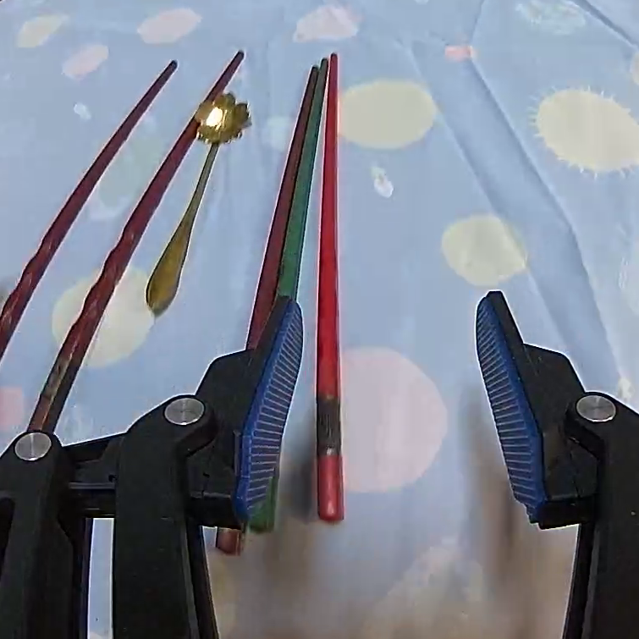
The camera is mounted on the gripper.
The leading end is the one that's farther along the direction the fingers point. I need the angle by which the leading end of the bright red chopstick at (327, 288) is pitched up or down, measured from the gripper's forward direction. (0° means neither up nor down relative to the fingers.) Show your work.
Ends: upper (333, 53); lower (330, 521)
Axis, lower to upper (right, down, forward): (0.02, -0.87, 0.50)
Fingers: (0.12, -0.50, 0.86)
Result: 30 deg up.

